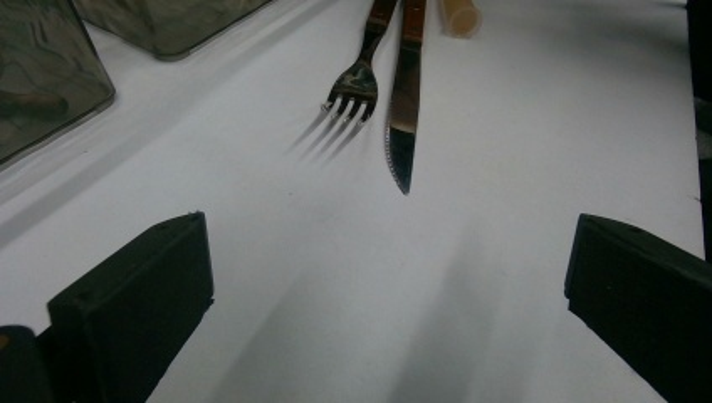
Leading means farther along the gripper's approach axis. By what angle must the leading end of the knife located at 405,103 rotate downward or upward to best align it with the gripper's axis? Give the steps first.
Ends: upper 414,0; lower 396,193
Axis, lower to upper (right, down, forward): [0.14, -0.83, 0.53]
Fingers: [0.00, -0.32, 0.95]
Result: turn it down by 39 deg
